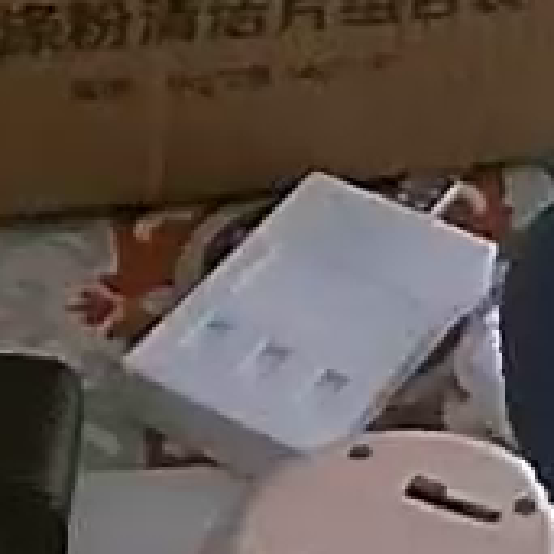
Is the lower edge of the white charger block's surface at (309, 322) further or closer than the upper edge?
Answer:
Closer
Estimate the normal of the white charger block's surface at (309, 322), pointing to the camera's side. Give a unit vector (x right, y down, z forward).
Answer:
(0.05, -0.73, -0.68)
